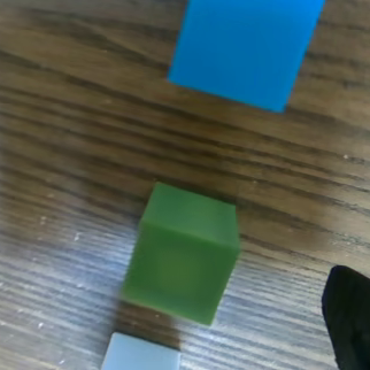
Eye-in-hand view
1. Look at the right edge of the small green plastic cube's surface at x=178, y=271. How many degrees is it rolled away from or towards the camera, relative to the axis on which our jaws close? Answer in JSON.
{"direction": "towards", "degrees": 7}
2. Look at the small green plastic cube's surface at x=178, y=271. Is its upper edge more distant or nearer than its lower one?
nearer
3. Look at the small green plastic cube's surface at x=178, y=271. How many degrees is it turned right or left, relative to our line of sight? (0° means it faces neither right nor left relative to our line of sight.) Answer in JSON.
{"direction": "left", "degrees": 3}
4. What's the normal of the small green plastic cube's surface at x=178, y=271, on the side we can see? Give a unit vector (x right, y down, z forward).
[-0.03, 0.30, -0.95]
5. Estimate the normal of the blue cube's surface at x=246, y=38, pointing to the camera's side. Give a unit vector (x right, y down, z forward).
[-0.09, 0.33, -0.94]
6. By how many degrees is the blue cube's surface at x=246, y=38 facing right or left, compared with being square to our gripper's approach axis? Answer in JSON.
{"direction": "left", "degrees": 11}
